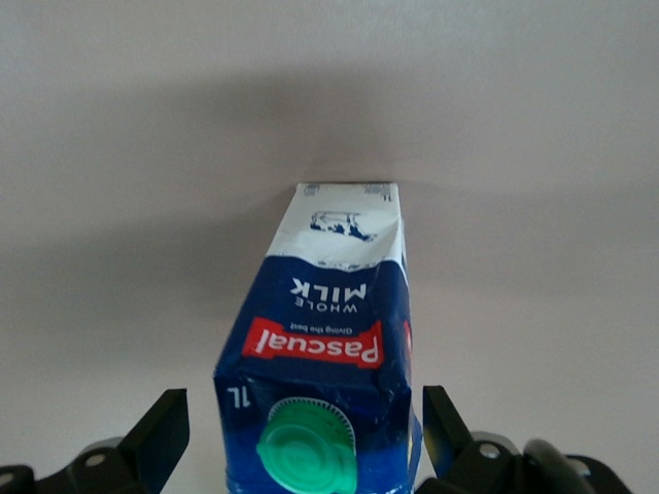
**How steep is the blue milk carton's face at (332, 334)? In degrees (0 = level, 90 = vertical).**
87 deg

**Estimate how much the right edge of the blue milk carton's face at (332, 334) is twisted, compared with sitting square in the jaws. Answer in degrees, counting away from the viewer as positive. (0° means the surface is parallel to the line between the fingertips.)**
1

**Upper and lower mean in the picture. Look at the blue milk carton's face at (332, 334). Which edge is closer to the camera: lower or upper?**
The lower edge

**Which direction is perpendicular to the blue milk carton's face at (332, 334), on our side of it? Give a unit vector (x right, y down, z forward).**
(0.00, -0.87, -0.49)

